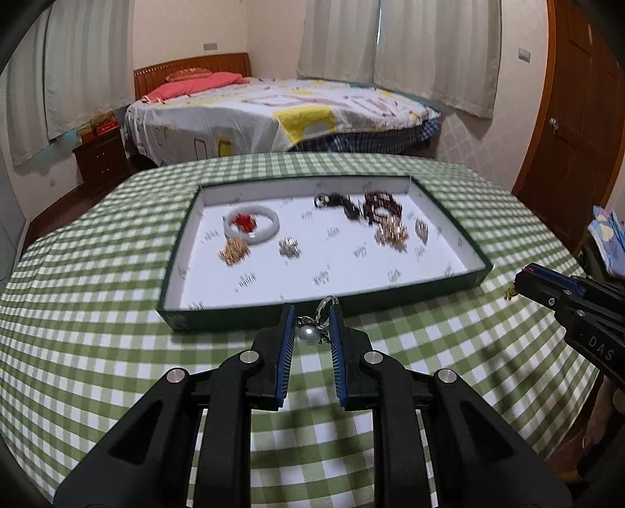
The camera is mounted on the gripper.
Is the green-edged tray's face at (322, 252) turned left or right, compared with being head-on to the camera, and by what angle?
right by 6 deg
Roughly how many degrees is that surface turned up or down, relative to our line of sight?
up by 46 deg
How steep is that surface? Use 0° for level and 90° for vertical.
1 deg
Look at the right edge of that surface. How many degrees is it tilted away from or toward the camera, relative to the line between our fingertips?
away from the camera by 2 deg
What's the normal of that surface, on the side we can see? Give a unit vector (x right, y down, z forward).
x=0.04, y=-0.72, z=-0.70
